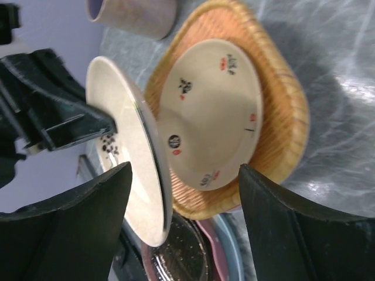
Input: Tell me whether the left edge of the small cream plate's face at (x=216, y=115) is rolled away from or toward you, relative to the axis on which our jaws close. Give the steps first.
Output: Normal (right, down, forward): [-0.78, 0.01, -0.62]
Line between the fingertips: [1.00, 0.00, -0.03]
Result: away
